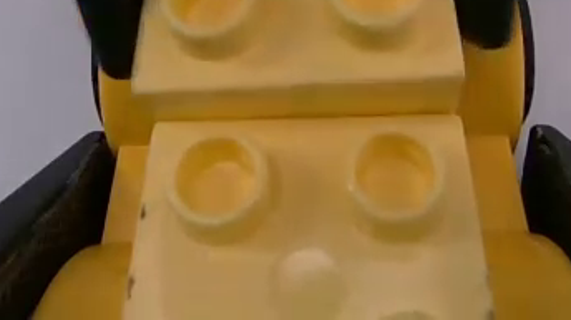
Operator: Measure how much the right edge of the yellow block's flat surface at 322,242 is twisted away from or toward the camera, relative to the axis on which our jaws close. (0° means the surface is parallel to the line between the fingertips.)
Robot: Toward by 1 degree
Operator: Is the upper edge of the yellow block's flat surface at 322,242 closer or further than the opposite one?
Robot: Further
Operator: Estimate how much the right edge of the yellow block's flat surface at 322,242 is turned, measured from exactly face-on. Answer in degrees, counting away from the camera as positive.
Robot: -2
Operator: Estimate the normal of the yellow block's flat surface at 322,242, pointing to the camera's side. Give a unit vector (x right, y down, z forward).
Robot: [-0.08, -0.36, -0.93]
